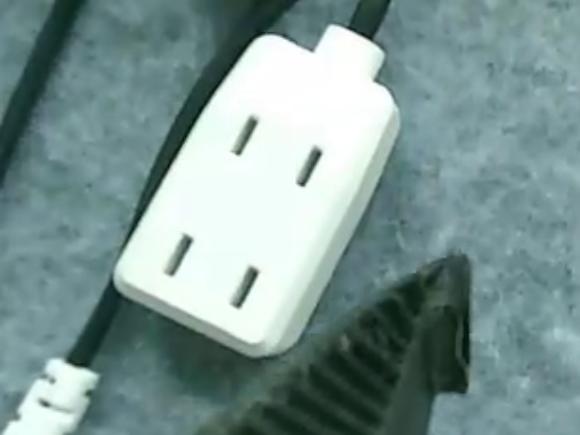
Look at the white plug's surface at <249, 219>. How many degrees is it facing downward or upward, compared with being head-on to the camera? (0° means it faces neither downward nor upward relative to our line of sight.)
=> 6 deg upward.
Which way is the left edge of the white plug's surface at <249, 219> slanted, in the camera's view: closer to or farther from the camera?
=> Farther from the camera.
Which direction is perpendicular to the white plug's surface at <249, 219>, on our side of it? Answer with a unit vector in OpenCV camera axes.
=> x=-0.17, y=-0.11, z=-0.98
